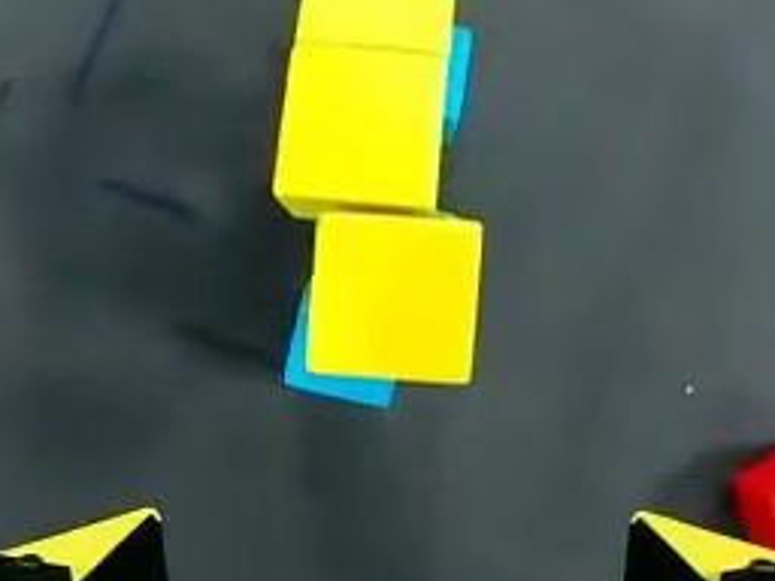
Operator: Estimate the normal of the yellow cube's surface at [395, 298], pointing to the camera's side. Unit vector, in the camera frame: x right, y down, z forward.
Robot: (0.01, -0.04, -1.00)
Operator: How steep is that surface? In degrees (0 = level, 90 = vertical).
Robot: 1 degree
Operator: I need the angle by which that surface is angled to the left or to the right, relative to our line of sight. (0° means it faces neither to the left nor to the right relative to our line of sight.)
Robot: right by 1 degree
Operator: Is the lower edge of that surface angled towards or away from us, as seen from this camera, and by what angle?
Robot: towards by 2 degrees
